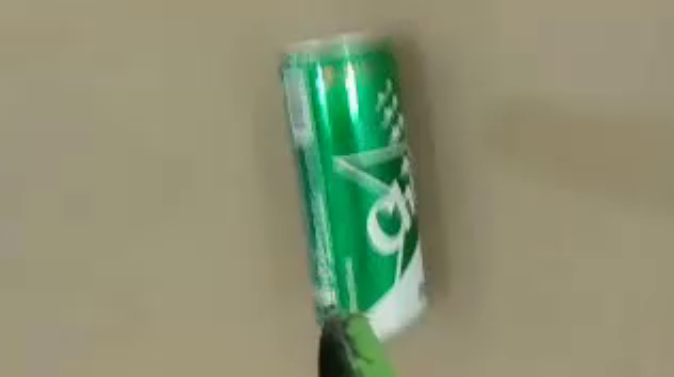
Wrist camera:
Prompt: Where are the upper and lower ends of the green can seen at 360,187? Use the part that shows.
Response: 334,36 and 379,338

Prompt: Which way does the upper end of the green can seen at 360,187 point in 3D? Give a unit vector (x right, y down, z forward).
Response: [-0.15, -0.97, -0.19]

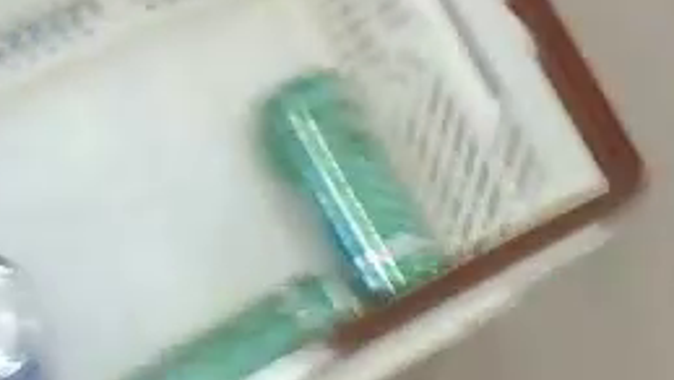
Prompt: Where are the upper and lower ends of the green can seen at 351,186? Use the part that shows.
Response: 287,83 and 417,288

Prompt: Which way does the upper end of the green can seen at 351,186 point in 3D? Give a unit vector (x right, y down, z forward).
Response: [-0.53, -0.81, 0.24]

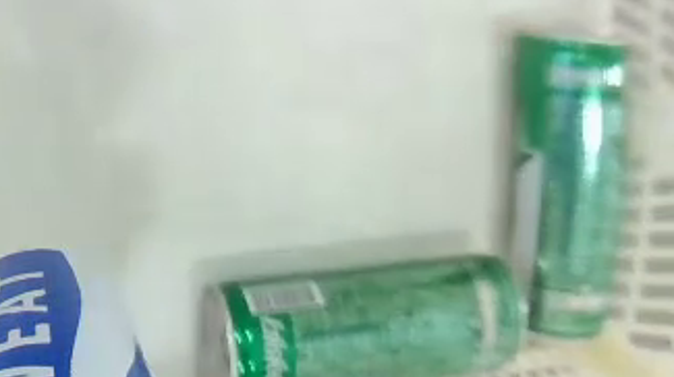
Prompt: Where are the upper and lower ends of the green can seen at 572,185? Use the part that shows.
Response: 566,34 and 563,336

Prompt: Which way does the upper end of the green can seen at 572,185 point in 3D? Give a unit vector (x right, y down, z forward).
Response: [-0.05, -0.98, -0.21]

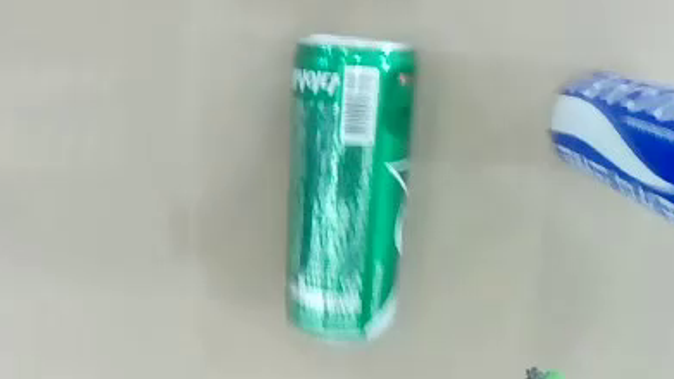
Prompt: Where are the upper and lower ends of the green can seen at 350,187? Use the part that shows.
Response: 354,36 and 346,339

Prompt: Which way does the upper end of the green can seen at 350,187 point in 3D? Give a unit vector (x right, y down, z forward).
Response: [0.02, -0.95, -0.30]

